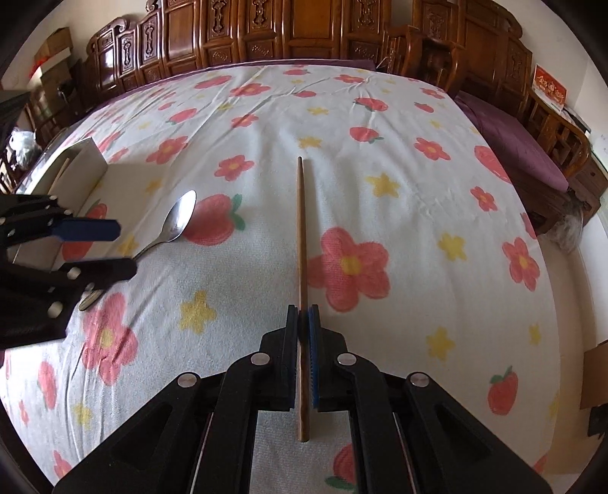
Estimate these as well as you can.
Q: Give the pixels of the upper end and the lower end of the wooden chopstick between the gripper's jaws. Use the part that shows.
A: <300, 157> and <305, 442>
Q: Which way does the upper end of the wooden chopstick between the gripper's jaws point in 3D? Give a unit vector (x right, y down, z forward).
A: (-0.02, -0.84, 0.53)
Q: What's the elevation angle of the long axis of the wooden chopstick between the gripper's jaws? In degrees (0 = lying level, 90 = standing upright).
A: 0°.
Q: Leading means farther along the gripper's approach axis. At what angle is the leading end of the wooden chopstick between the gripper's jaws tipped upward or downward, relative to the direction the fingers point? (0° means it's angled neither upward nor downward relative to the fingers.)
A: Up by 45°.
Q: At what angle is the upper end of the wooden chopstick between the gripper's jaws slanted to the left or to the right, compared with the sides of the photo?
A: Left by 1°.
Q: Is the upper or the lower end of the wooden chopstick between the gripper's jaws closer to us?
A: Lower.
